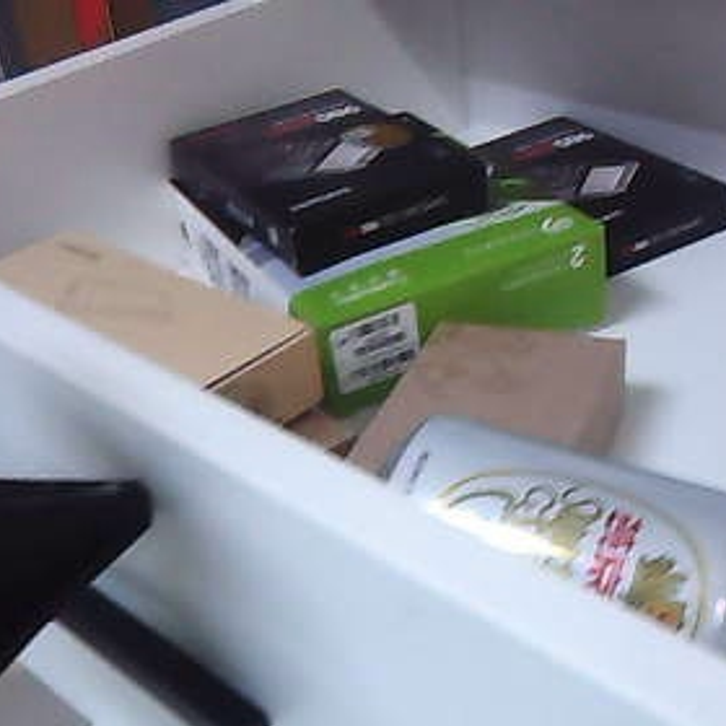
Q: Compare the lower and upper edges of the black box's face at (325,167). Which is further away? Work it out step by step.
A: Normal (right, down, forward): x=-0.11, y=-0.85, z=-0.51
Result: Upper.
